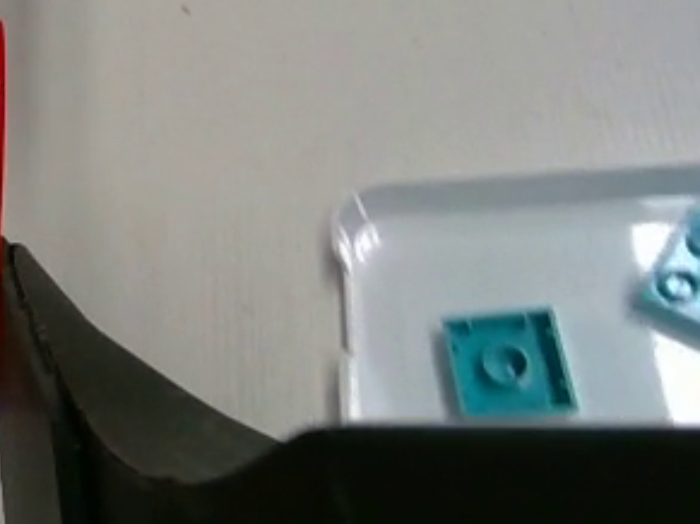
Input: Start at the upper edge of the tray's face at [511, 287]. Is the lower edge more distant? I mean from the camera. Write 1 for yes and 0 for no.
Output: 0
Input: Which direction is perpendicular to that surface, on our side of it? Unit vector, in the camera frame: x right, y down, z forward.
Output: x=-0.14, y=-0.22, z=-0.97
